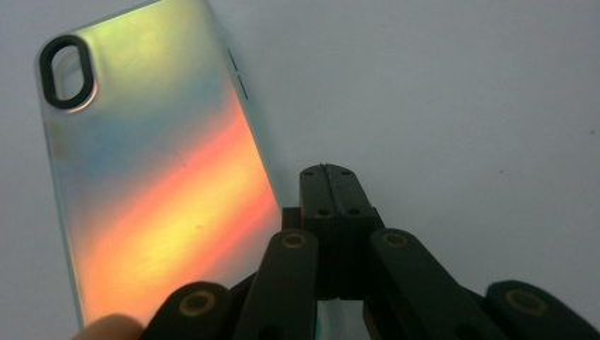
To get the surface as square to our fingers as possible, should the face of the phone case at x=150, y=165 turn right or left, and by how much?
turn it 1° right
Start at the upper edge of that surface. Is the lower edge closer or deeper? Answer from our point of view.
closer
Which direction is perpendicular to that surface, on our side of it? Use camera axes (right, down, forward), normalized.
x=-0.02, y=-0.23, z=-0.97
